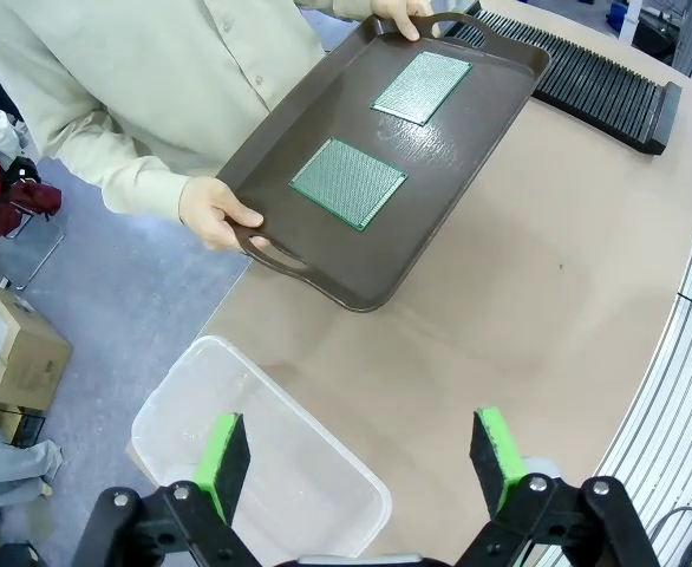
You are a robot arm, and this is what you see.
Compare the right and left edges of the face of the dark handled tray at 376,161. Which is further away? The left edge
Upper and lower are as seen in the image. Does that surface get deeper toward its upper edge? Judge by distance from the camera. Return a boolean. True
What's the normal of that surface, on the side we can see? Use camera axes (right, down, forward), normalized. x=-0.34, y=-0.35, z=-0.87
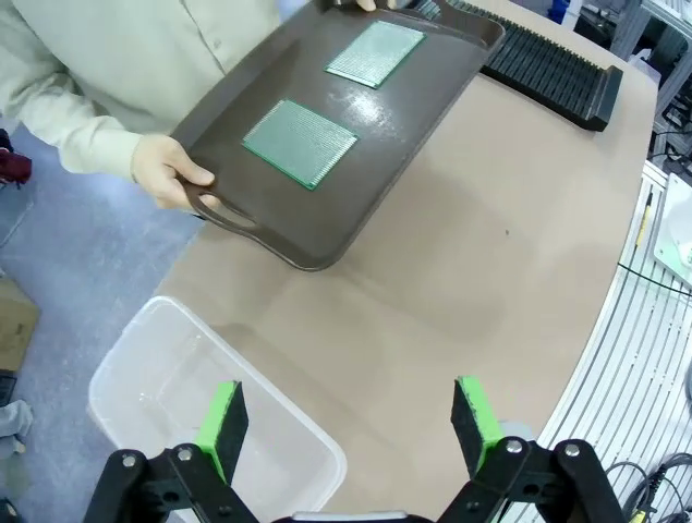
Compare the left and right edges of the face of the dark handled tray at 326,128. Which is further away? The left edge
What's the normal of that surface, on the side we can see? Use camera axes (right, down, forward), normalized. x=-0.22, y=-0.32, z=-0.92
